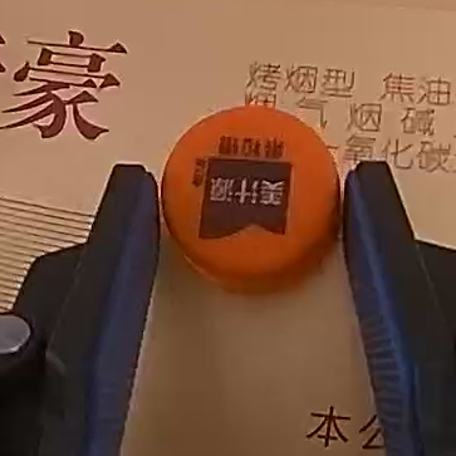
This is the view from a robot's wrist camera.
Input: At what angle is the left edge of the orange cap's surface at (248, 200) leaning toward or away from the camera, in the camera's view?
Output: 7° away
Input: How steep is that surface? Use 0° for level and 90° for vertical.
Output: 6°
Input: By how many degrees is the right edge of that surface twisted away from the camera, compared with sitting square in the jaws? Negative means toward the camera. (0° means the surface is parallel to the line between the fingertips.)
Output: -6
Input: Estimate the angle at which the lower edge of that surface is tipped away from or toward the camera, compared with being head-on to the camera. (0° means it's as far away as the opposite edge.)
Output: 14° toward
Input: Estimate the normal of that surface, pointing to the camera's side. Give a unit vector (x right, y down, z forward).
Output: [-0.14, -0.20, -0.97]
